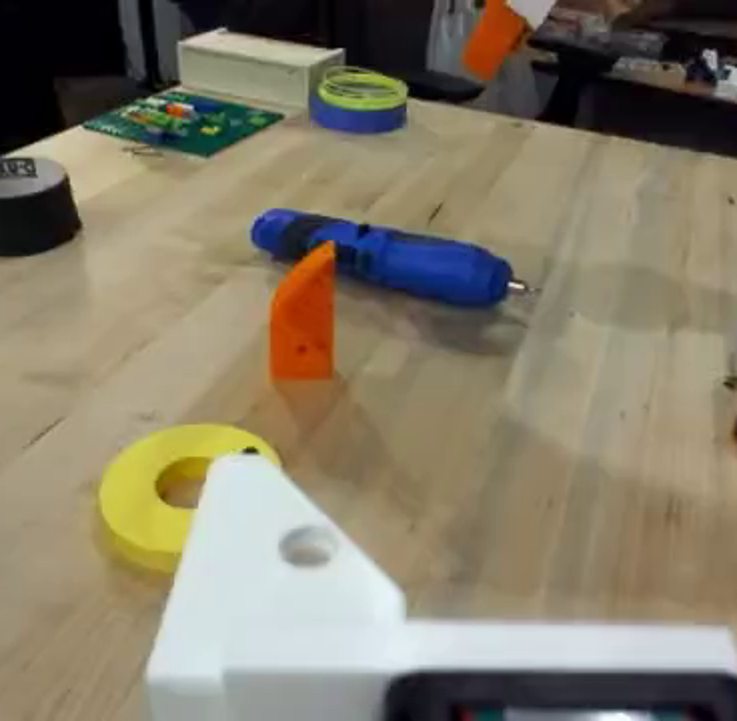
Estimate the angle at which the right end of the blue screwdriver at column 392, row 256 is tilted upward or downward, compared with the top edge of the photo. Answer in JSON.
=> {"direction": "down", "degrees": 15}
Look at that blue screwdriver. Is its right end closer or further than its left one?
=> Closer
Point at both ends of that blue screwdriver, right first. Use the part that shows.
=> column 527, row 293 and column 254, row 218
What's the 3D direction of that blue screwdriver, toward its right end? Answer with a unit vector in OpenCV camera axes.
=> (0.90, 0.29, -0.32)
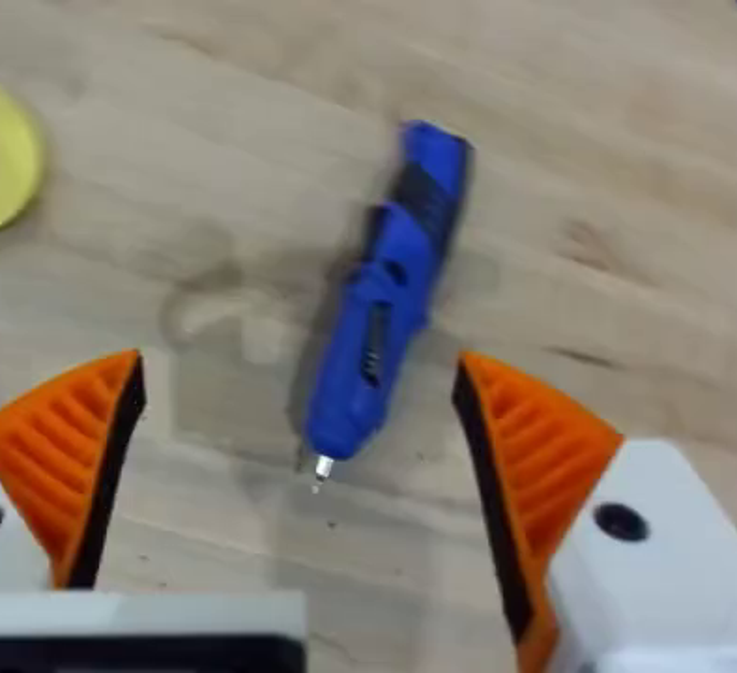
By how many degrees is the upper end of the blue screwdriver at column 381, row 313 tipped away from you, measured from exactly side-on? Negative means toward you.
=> 5
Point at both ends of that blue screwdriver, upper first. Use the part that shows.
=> column 448, row 129 and column 315, row 490
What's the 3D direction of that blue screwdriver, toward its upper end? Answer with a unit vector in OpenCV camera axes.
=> (0.34, -0.94, 0.05)
